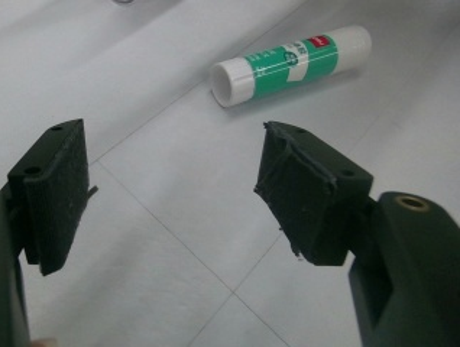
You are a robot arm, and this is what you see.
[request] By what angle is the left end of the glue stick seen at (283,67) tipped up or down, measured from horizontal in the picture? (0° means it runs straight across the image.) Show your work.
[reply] Ends: left (212,90); right (370,39)
Result: down by 18°
